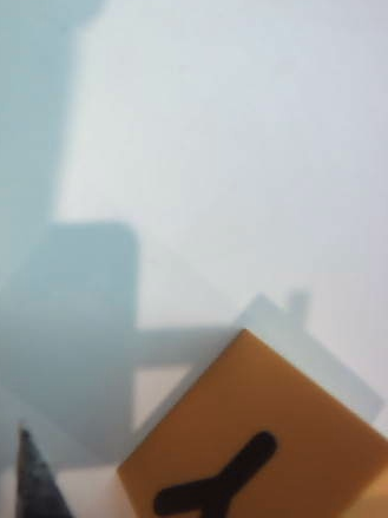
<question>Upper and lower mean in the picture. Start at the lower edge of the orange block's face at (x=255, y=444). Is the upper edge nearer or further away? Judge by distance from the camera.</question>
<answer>Further away.</answer>
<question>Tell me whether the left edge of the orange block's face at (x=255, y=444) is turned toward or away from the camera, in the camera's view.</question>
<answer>Away from the camera.</answer>
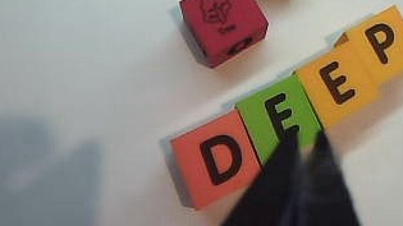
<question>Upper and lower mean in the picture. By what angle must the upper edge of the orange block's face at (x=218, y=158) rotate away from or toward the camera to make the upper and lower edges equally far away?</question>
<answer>Turn it toward the camera by 2 degrees.</answer>
